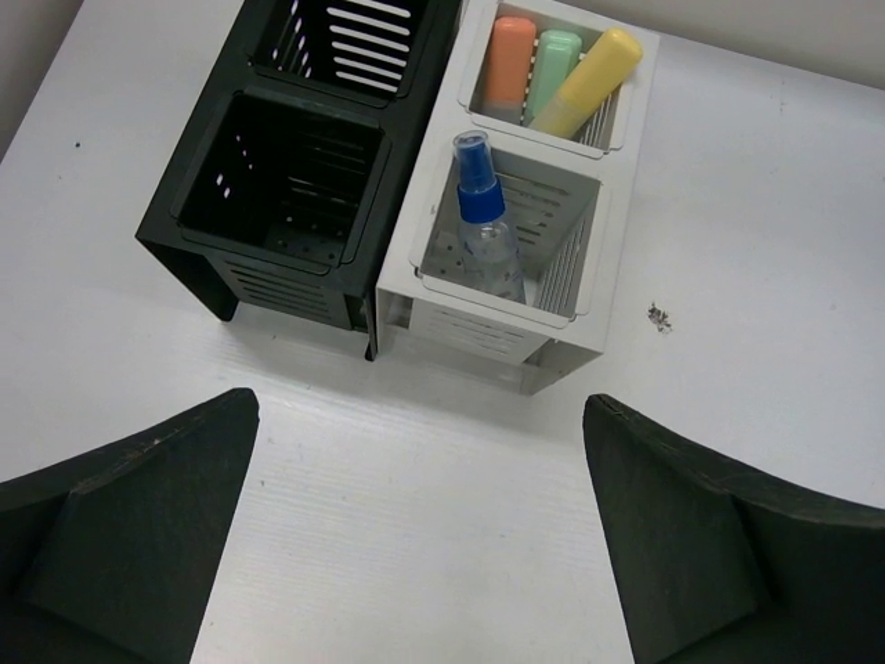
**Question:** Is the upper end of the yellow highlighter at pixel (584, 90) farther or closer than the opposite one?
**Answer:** closer

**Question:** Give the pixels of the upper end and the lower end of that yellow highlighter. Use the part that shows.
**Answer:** (632, 35) and (541, 138)

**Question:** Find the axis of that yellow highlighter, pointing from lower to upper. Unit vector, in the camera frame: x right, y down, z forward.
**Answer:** x=0.55, y=-0.53, z=-0.65

